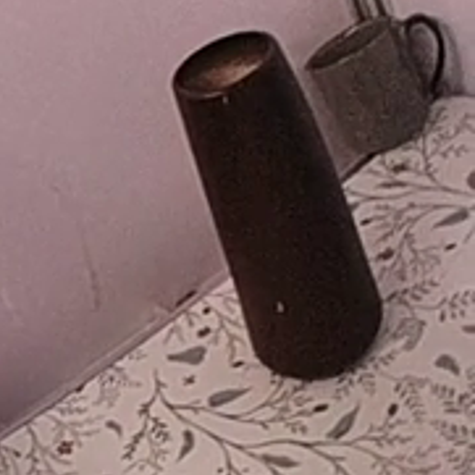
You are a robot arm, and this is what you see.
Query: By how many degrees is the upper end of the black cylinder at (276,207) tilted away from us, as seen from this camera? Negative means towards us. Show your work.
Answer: Ends: upper (212,44); lower (326,376)
Axis, lower to upper (right, down, forward): x=-0.31, y=-0.80, z=-0.51
Result: -31
